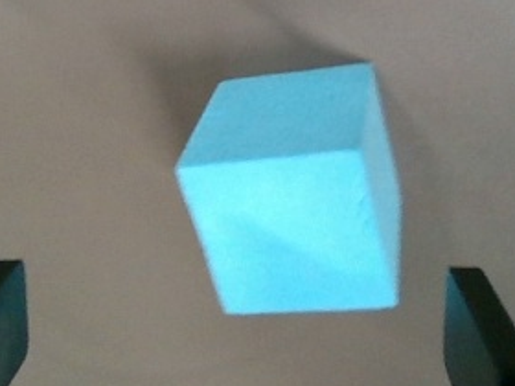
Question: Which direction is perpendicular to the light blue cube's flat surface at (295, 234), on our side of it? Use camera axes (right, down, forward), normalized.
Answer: (-0.19, 0.59, -0.78)

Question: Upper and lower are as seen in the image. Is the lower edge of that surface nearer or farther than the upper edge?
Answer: Farther

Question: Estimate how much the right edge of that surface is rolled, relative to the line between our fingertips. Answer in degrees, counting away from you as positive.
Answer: -9

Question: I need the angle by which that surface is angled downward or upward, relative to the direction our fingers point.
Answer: 19 degrees downward

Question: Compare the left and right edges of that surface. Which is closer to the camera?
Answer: The right edge

